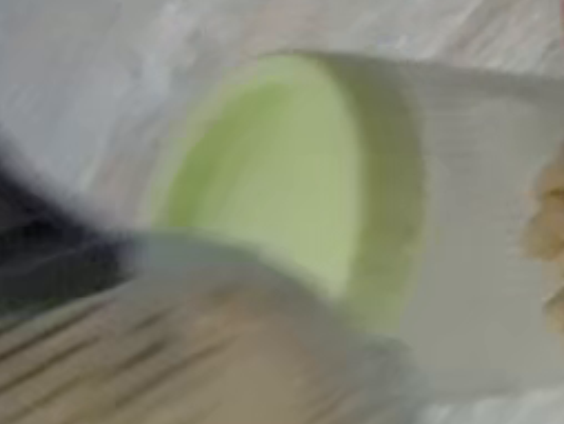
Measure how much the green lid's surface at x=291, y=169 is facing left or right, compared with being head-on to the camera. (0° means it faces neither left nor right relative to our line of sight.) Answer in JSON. {"direction": "left", "degrees": 57}
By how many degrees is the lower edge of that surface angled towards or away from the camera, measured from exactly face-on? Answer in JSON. {"direction": "towards", "degrees": 3}
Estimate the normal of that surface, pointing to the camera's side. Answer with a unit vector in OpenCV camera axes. x=-0.84, y=-0.01, z=-0.55
